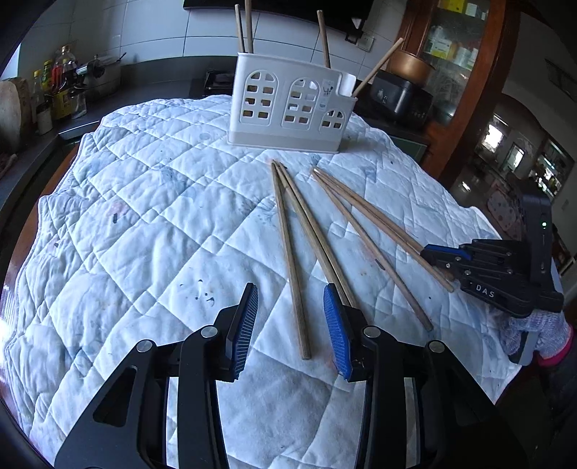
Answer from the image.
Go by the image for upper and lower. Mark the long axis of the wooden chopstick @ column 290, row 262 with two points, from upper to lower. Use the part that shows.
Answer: column 273, row 164 and column 308, row 359
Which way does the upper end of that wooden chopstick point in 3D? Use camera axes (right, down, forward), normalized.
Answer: x=-0.14, y=-0.75, z=0.64
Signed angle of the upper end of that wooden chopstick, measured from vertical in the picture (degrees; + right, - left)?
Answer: -10
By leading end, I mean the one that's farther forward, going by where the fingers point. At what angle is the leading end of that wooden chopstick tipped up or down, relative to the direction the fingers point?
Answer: 34° up
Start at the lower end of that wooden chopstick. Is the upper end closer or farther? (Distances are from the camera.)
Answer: farther
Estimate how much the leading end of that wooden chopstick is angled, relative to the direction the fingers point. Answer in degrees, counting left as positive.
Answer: 10
